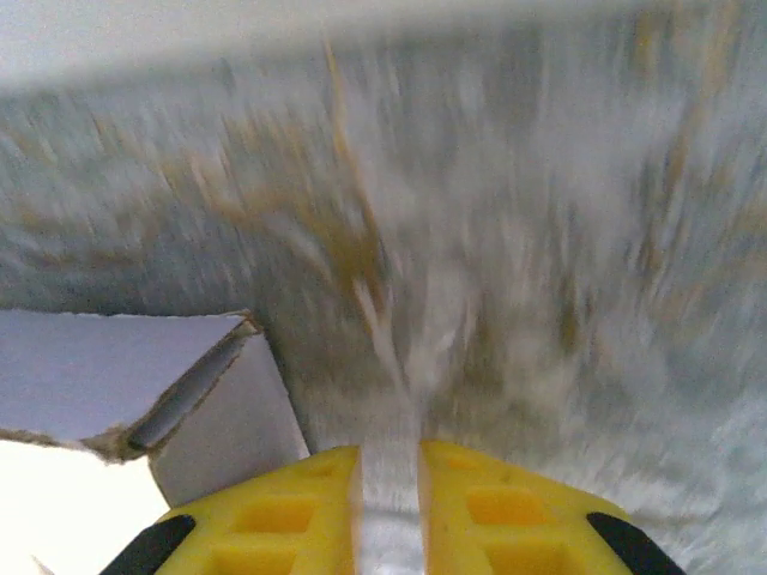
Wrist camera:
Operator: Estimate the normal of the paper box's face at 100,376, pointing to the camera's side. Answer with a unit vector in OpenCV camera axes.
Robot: [-0.13, -0.87, -0.47]
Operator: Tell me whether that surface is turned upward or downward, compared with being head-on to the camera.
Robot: upward
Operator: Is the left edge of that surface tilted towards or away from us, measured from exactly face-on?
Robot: away from us
